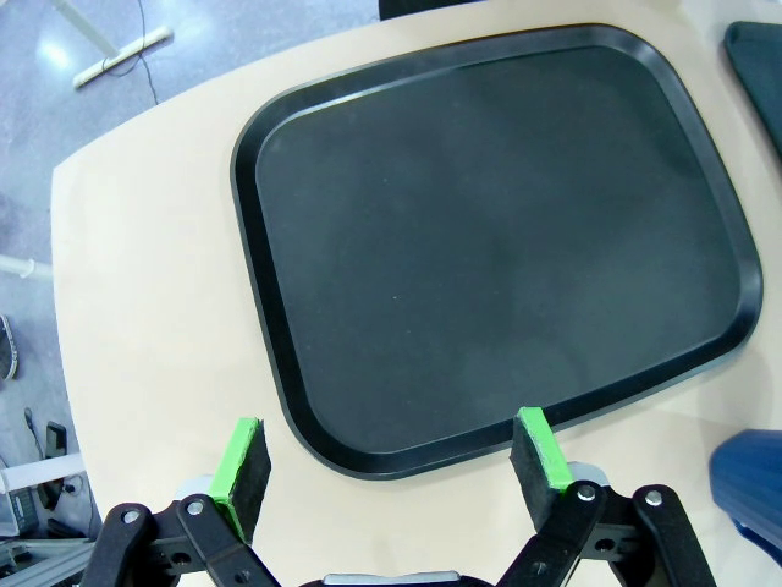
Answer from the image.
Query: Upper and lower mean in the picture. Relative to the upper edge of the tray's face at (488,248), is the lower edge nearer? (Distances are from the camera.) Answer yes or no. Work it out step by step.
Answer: Normal (right, down, forward): x=-0.09, y=-0.14, z=-0.99
Result: yes
